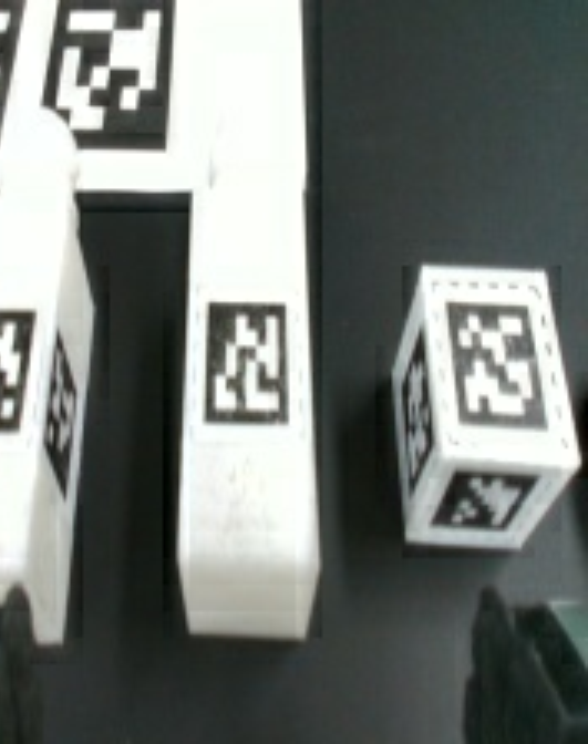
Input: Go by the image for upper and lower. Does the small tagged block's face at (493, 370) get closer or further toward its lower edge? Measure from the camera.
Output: Closer
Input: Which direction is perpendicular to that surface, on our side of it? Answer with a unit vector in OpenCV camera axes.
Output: [0.07, -0.52, -0.85]
